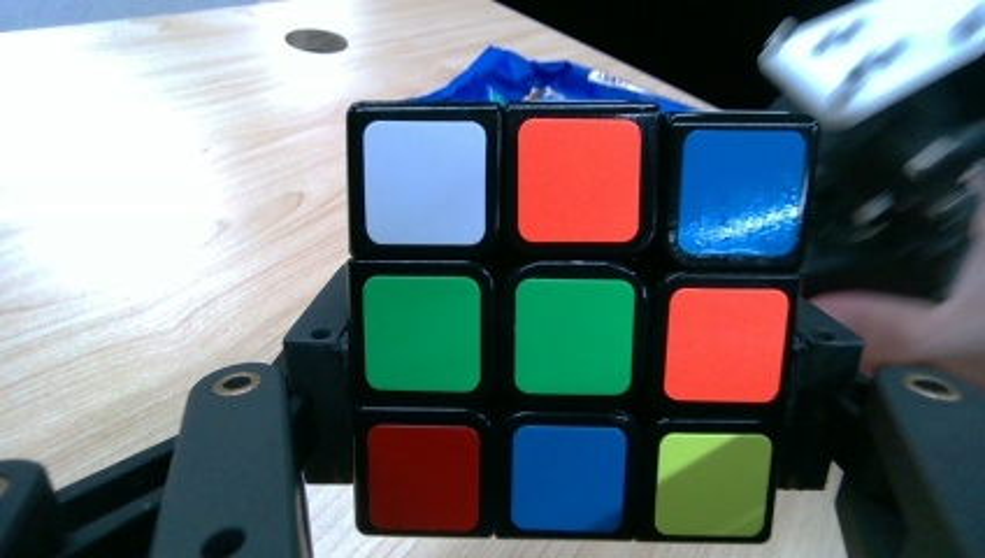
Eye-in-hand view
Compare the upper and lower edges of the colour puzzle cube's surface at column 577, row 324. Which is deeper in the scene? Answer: lower
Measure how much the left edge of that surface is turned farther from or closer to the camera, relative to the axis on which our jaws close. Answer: 3 deg farther
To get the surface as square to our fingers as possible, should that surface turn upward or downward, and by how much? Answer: turn it 11 deg down
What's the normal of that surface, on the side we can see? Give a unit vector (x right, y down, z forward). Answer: x=-0.05, y=0.13, z=-0.99
